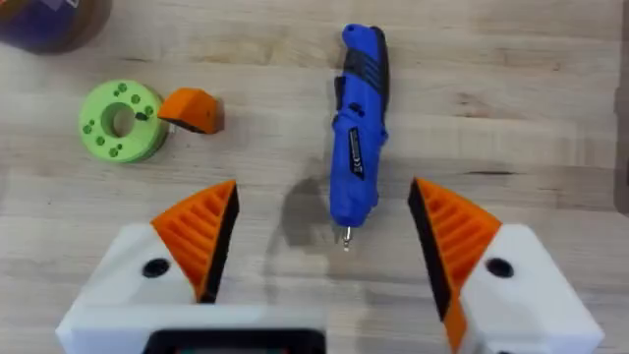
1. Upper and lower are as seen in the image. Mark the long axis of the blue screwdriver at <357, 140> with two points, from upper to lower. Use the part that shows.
<370, 25> and <344, 250>
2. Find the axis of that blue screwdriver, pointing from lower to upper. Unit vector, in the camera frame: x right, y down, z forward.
(0.12, -0.99, 0.09)
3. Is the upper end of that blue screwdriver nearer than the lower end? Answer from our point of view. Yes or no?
no
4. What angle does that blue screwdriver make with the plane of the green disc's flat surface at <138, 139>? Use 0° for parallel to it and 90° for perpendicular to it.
3°
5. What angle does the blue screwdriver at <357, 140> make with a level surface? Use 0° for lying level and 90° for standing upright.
3°
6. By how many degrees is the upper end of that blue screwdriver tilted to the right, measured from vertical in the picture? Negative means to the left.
7
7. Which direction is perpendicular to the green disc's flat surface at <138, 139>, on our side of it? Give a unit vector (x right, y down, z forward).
(-0.06, -0.04, -1.00)
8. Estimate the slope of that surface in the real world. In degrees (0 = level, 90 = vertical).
1°
